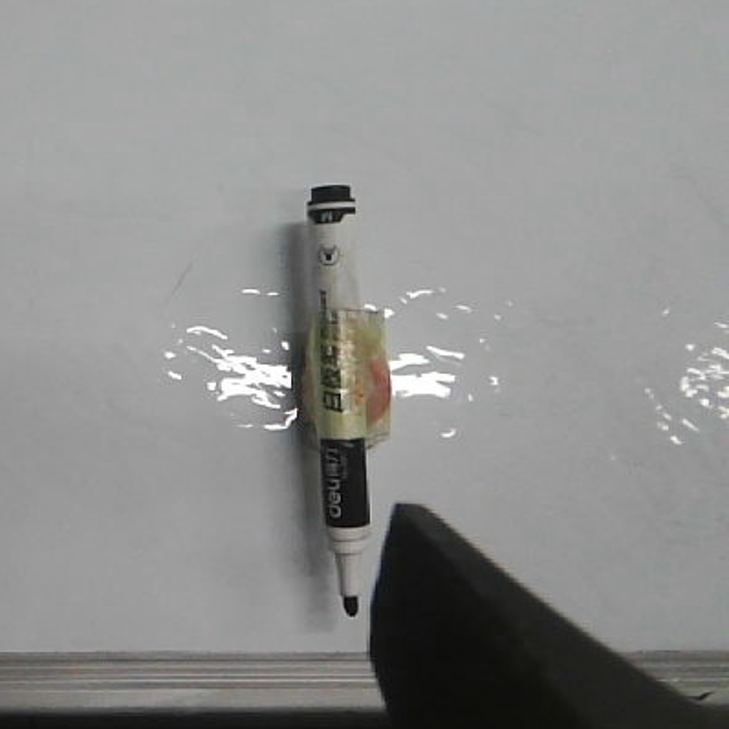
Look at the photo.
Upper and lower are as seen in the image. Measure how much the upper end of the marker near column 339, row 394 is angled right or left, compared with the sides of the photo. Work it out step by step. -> Ends: upper column 329, row 185; lower column 351, row 616
Result: left by 3°
